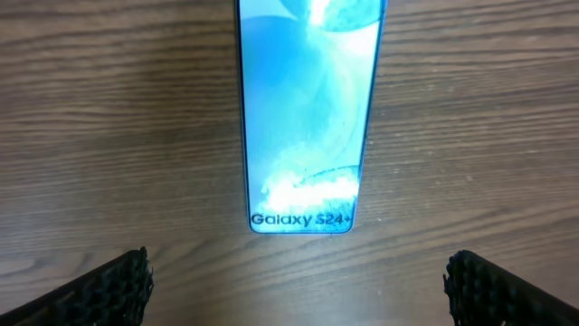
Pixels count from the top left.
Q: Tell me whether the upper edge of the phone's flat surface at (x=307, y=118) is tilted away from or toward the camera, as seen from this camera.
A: toward
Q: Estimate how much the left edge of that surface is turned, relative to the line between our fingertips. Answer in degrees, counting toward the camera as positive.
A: 2
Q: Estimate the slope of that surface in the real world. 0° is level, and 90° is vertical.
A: 0°
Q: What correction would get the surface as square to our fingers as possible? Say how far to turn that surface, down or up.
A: turn it up by 2°
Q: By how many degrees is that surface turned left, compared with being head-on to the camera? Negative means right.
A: -5
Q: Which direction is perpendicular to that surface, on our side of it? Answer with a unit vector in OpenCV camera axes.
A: x=0.03, y=0.47, z=-0.88
